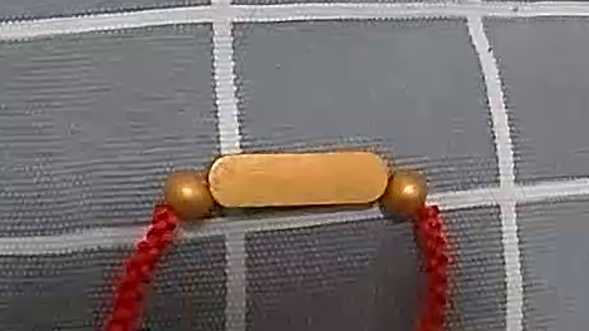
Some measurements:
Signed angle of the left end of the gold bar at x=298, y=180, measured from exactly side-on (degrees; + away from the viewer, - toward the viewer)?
-15

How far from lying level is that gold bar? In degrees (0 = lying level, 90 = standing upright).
4°

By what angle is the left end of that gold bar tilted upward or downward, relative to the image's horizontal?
0°

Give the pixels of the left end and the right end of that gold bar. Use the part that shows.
x=207, y=181 and x=388, y=180

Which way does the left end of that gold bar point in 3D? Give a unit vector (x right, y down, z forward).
[-0.97, 0.00, -0.25]

